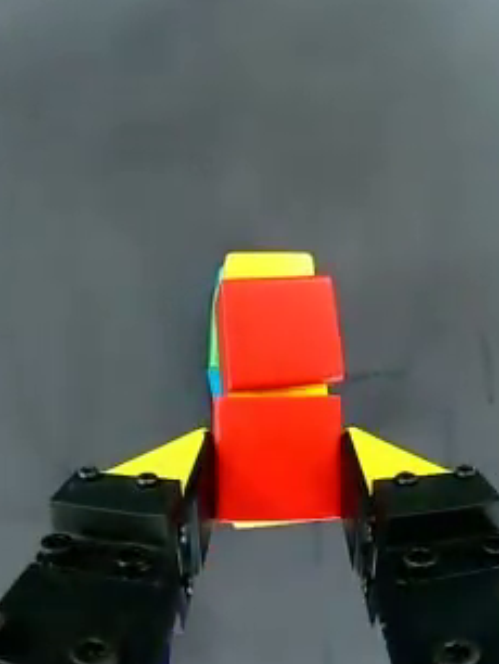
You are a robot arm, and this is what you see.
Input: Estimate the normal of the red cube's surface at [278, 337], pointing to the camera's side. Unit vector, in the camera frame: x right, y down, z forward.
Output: (0.07, -0.21, -0.98)
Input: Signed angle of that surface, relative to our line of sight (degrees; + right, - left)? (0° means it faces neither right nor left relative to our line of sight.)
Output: 8
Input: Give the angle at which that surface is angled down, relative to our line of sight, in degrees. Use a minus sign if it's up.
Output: -12
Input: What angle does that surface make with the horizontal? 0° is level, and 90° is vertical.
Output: 3 deg
